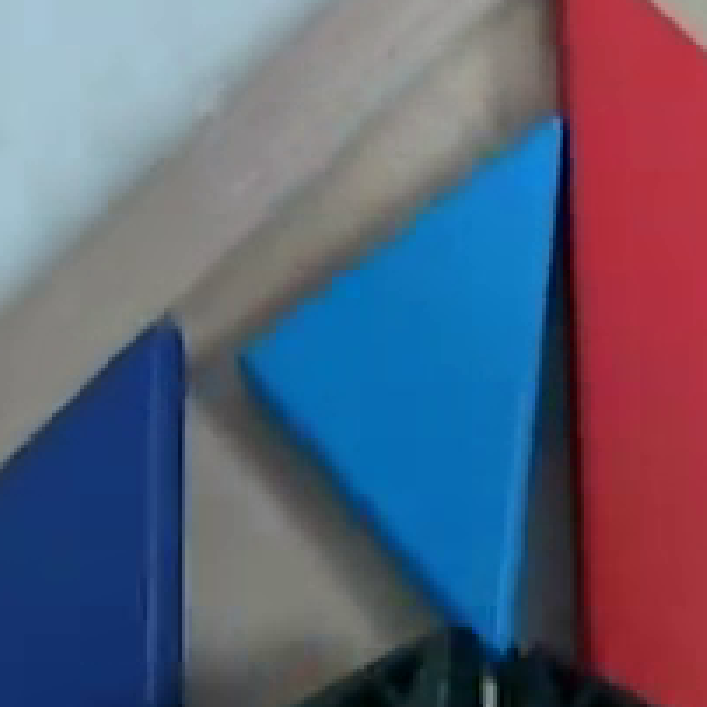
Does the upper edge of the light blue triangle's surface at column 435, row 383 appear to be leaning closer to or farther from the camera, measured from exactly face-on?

Farther from the camera

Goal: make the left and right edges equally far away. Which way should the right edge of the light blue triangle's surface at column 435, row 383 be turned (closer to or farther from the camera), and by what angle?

Turn it 3° farther from the camera

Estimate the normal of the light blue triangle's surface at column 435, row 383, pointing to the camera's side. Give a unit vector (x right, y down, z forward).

x=-0.10, y=-0.20, z=-0.97

